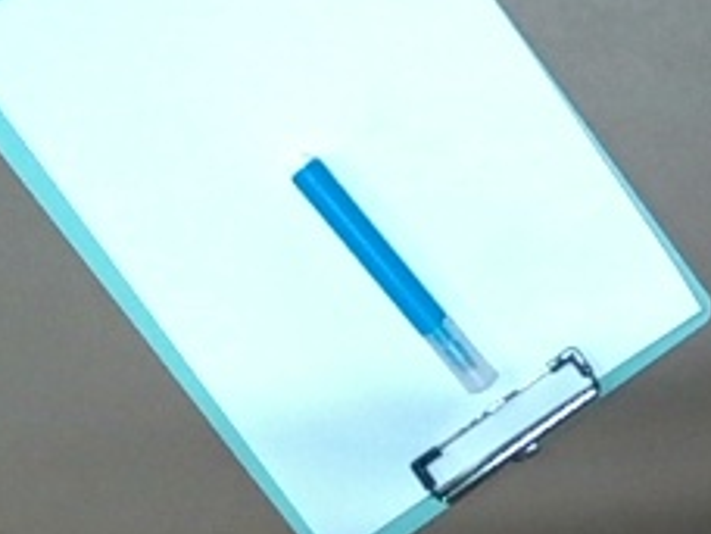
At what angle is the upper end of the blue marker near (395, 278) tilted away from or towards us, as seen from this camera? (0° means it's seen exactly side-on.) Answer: 3 deg towards
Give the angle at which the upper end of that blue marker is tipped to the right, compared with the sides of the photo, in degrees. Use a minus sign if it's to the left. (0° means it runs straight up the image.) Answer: -40
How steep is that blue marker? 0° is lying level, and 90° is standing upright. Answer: 3 deg
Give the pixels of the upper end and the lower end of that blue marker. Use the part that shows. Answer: (302, 166) and (485, 388)
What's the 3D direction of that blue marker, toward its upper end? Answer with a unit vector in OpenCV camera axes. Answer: (-0.64, -0.77, -0.02)
